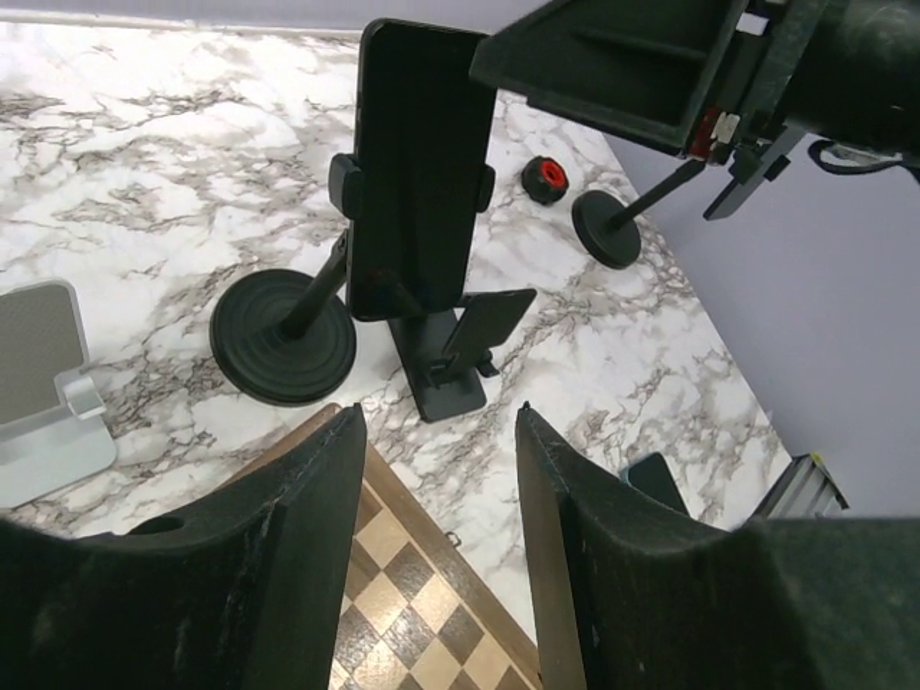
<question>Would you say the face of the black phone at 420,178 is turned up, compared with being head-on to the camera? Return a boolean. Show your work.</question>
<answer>Normal (right, down, forward): [0.47, 0.54, -0.70]
Result: False</answer>
